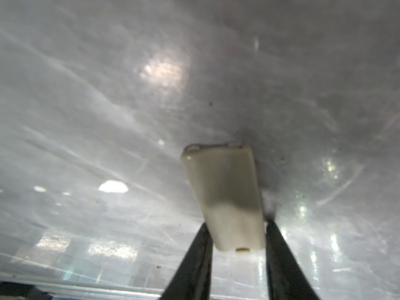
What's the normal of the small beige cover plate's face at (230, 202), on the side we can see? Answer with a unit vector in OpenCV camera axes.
[-0.14, 0.65, -0.74]
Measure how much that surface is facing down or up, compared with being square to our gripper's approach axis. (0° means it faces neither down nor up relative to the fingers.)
6° down.
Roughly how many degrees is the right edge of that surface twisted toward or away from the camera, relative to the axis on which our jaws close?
0°.
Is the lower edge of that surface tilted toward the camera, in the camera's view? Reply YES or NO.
NO
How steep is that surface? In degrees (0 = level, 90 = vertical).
8°.
